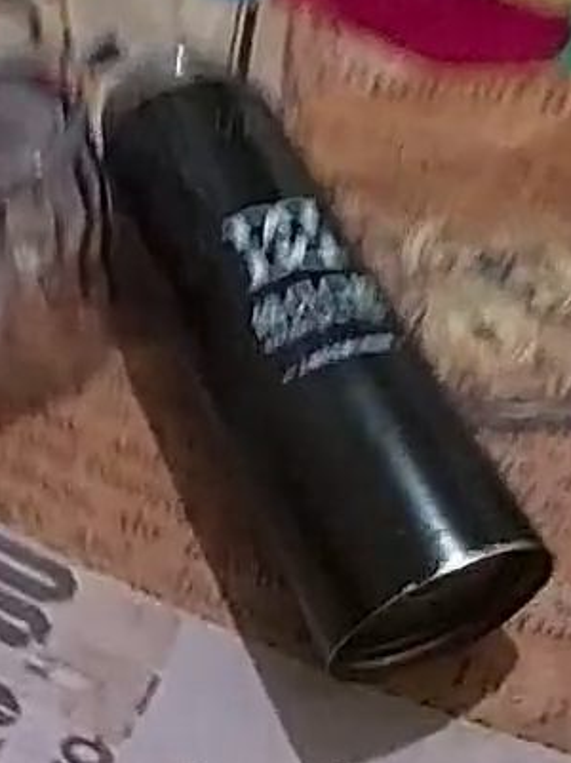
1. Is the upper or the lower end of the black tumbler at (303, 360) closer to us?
Lower
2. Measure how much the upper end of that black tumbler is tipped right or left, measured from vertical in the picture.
27° left
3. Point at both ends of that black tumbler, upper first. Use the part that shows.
(154, 64) and (458, 649)
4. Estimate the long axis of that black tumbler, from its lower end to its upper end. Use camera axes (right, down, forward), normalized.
[-0.38, -0.77, 0.51]
